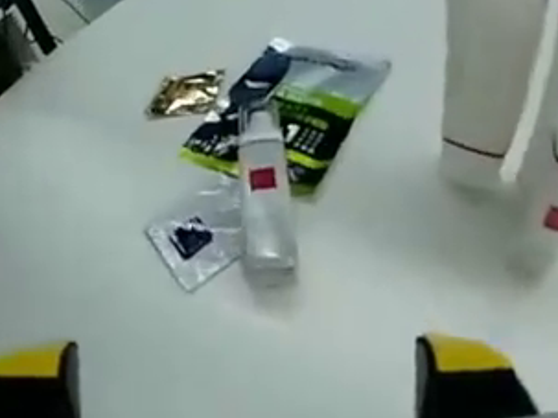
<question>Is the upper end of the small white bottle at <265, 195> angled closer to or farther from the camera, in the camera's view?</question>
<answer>farther</answer>
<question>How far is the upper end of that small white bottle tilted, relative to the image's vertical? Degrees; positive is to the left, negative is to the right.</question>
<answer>6</answer>
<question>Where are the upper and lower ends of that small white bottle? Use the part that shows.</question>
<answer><256, 106> and <274, 284></answer>
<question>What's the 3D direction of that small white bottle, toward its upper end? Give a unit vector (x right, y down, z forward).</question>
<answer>[-0.10, -0.81, 0.57]</answer>
